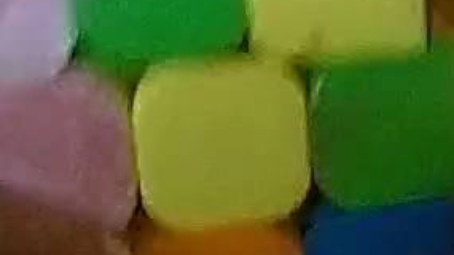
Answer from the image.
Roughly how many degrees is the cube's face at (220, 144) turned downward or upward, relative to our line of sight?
down by 4°
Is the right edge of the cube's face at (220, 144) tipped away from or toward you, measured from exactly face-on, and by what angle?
0°
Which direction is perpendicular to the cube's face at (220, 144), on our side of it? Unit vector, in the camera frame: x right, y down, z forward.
(0.01, 0.06, -1.00)
